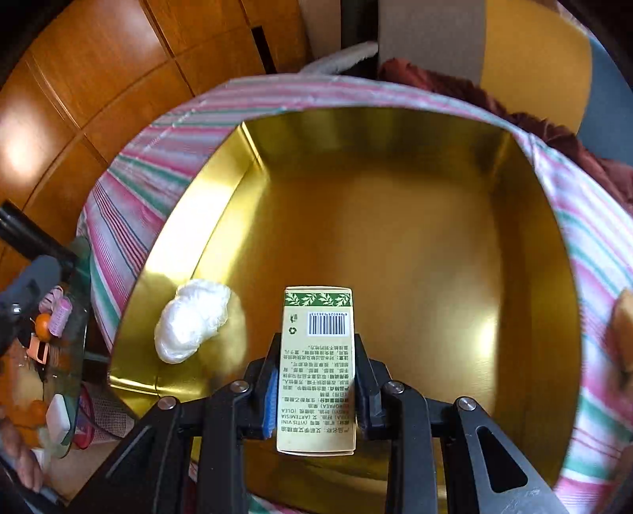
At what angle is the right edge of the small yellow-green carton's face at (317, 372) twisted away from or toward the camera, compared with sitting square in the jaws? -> toward by 5°
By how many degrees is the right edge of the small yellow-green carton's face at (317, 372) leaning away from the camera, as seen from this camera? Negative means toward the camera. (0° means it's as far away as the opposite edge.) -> -4
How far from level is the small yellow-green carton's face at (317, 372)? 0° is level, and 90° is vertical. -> 8°
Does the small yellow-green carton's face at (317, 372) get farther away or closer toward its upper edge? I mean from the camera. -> farther away
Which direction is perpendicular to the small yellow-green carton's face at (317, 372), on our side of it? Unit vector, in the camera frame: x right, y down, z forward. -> (-0.08, -0.58, -0.81)
